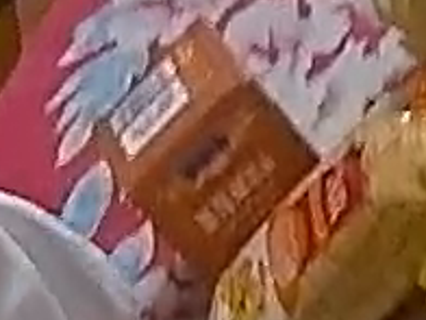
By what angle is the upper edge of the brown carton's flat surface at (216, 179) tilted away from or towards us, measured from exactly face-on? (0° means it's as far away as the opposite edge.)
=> towards by 22 degrees
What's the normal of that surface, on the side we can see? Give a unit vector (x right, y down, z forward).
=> [0.23, 0.36, -0.91]
